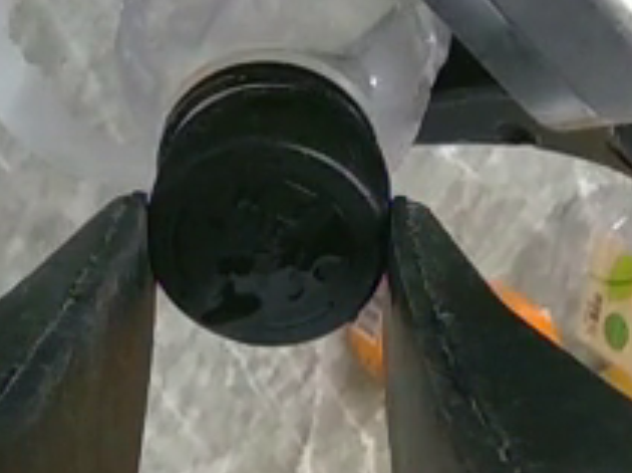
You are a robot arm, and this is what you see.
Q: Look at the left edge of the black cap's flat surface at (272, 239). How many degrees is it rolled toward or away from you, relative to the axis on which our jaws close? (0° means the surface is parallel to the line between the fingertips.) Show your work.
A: Normal (right, down, forward): x=0.05, y=0.44, z=-0.90
Line between the fingertips: x=1.00, y=0.00, z=-0.01
Result: toward by 3 deg
